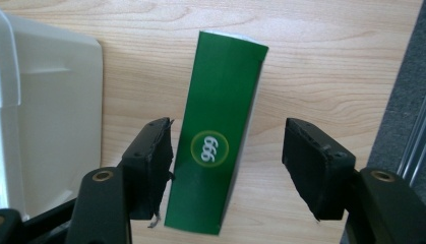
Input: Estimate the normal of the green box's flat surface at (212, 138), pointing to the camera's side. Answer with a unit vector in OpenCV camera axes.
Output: [-0.04, 0.24, -0.97]
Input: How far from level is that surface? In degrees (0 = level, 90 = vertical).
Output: 2°
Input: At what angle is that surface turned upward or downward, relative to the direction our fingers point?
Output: 4° upward
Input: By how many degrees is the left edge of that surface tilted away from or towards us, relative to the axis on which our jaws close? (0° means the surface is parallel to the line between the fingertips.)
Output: 3° away from us
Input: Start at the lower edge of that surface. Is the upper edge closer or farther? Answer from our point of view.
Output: Closer
